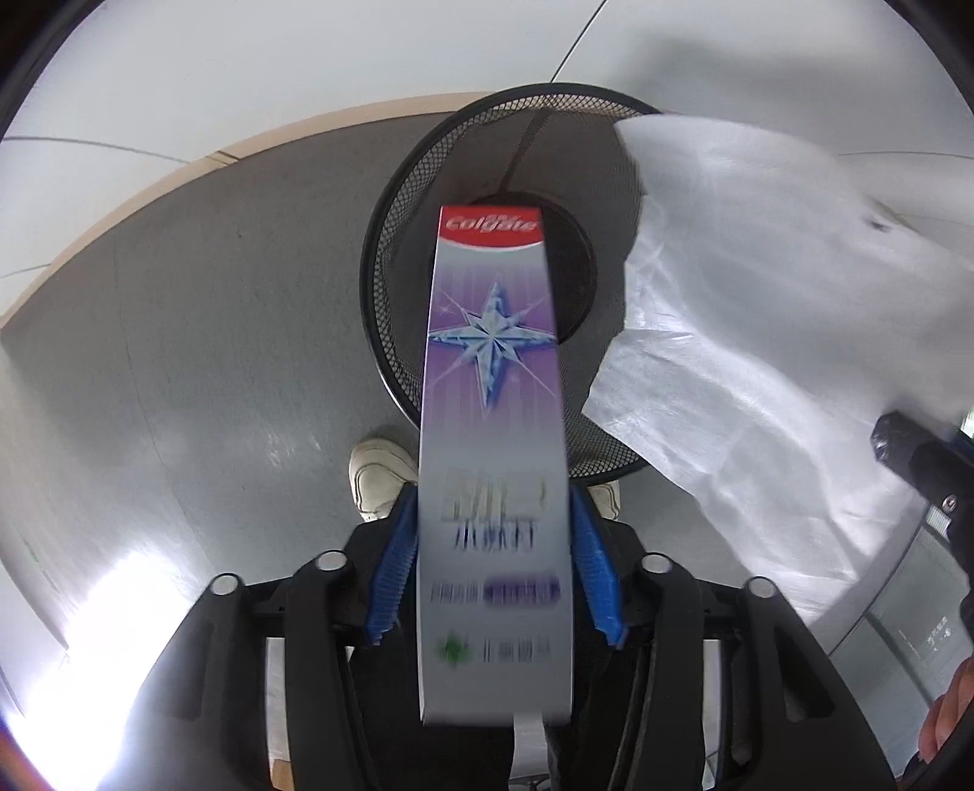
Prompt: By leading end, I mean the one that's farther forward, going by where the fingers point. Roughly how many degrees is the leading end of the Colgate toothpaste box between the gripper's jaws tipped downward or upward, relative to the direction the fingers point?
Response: 52 degrees upward

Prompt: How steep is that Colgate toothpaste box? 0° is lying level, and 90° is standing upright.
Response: 44 degrees

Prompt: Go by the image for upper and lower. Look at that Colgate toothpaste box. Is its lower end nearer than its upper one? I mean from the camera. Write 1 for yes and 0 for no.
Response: 1

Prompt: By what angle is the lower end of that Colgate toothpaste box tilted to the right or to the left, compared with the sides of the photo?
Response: 1 degree to the right

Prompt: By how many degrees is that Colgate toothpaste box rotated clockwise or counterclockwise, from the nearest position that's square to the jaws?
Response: 1 degree counterclockwise

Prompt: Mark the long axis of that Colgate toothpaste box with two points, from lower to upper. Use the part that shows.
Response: [495, 724] and [489, 205]

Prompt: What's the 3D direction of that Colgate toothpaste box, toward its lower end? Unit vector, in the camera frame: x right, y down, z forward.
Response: x=0.01, y=0.92, z=-0.40

